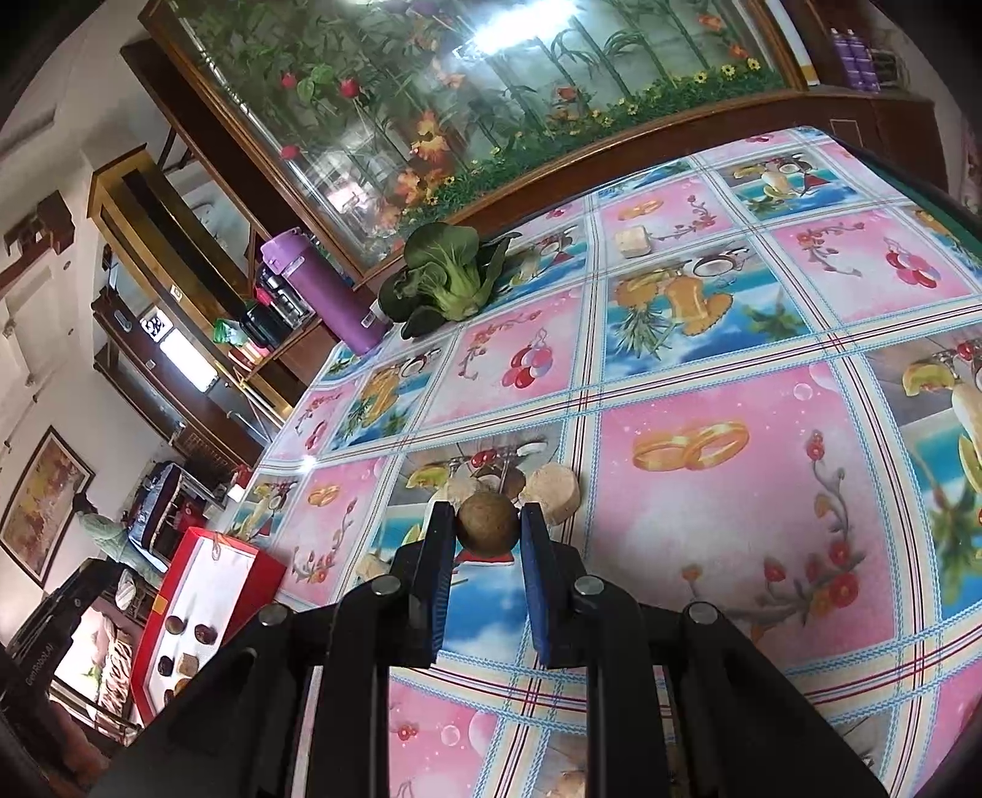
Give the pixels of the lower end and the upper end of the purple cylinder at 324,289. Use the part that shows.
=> 374,346 and 274,233
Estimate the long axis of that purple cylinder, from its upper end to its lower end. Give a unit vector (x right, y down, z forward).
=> x=0.53, y=0.67, z=0.52
